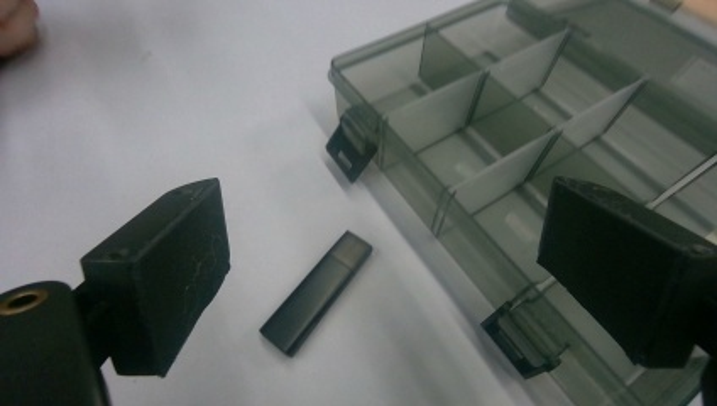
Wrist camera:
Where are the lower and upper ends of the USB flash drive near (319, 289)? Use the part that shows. (275, 346) and (360, 237)
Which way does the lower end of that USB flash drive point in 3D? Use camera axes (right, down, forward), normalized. (-0.57, 0.69, -0.44)
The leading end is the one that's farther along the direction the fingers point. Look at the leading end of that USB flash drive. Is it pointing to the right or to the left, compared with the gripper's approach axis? Right.
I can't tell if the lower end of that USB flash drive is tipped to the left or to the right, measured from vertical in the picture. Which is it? Left.
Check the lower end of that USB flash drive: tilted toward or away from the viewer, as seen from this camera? Toward.
